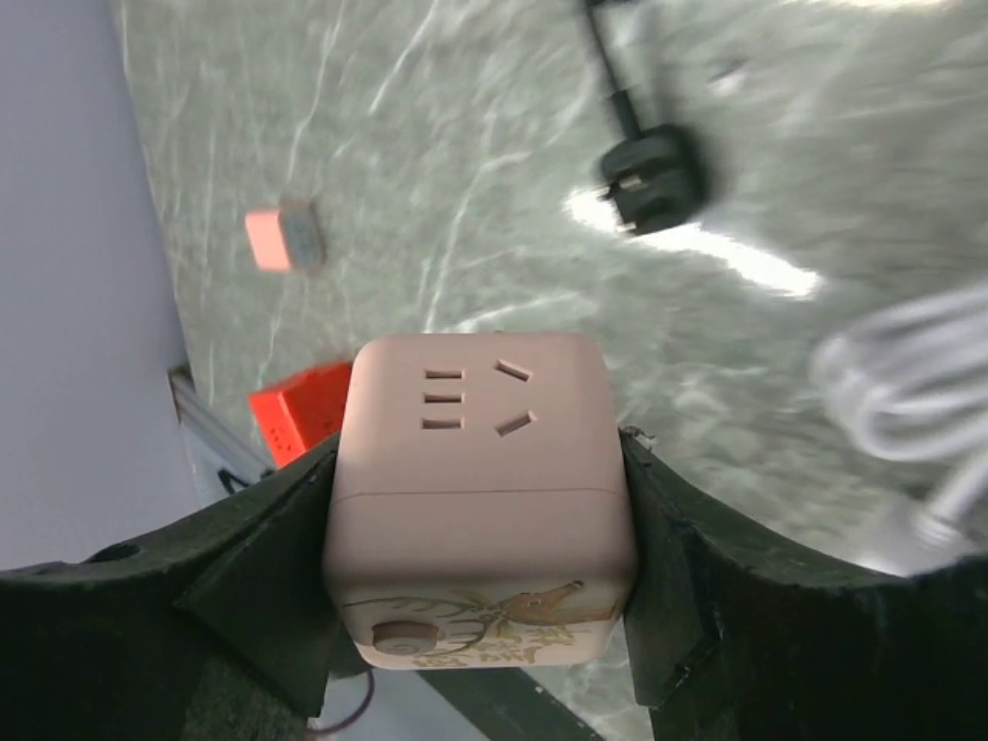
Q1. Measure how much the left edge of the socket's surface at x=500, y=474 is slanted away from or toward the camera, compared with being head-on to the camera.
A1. toward the camera by 1°

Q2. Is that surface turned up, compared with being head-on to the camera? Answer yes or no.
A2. yes

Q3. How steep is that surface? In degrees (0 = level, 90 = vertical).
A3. 74°

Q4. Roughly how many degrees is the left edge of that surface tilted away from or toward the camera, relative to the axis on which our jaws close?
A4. toward the camera by 2°

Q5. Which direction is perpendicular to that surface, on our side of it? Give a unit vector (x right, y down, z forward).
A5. x=0.01, y=-0.63, z=-0.78

